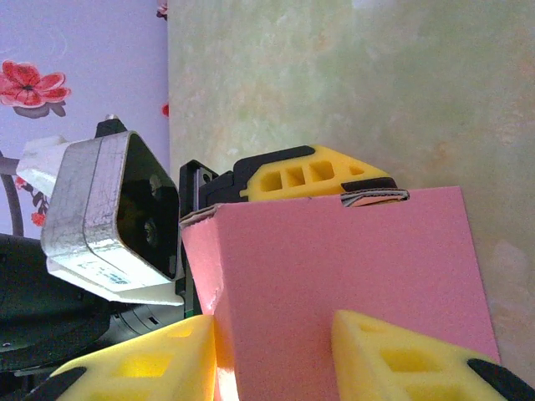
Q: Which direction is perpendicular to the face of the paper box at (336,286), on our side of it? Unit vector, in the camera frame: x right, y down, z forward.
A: (0.46, -0.23, -0.86)
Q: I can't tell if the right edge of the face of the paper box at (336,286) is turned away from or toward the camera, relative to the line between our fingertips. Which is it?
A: Away.
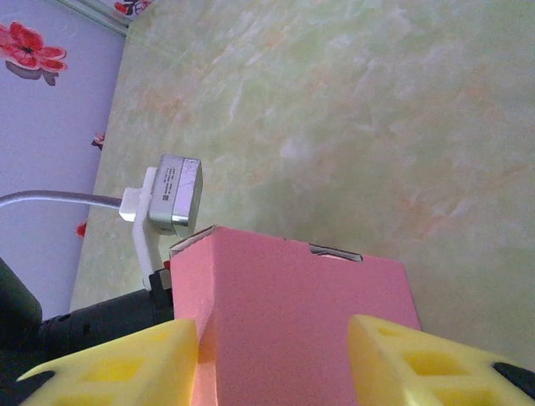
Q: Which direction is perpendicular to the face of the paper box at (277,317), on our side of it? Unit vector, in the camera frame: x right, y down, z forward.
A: (0.62, -0.46, -0.64)
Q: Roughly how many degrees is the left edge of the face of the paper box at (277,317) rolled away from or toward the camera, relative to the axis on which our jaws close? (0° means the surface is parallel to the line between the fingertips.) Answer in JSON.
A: {"direction": "toward", "degrees": 40}
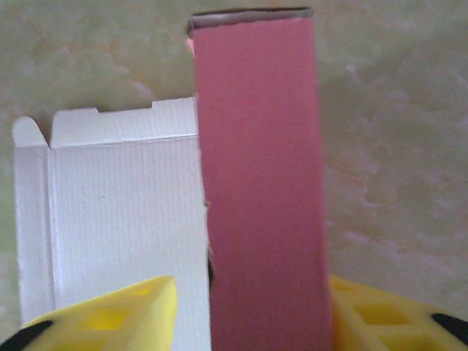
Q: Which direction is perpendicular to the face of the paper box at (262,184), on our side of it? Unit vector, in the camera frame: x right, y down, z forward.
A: (-0.01, -0.04, -1.00)
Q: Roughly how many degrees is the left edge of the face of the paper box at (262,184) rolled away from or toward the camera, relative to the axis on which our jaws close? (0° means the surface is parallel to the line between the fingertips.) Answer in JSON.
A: {"direction": "toward", "degrees": 1}
